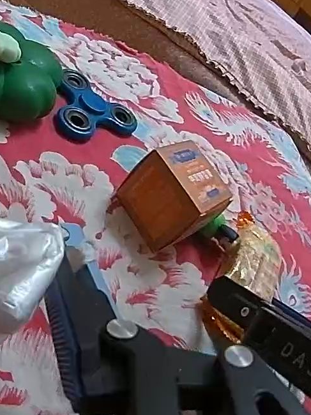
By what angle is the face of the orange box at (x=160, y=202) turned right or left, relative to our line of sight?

35 deg left.

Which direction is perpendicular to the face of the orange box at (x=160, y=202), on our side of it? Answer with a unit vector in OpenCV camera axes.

(-0.57, 0.23, -0.78)

